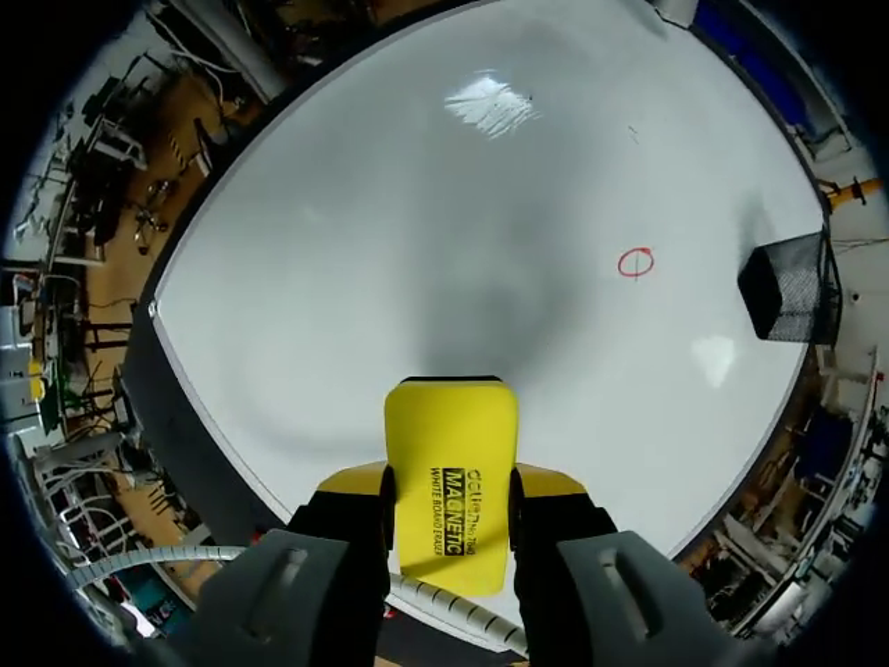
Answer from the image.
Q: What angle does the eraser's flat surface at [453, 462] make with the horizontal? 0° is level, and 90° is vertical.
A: 12°
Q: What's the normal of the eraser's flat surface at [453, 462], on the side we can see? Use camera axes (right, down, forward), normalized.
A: (-0.02, -0.18, -0.98)
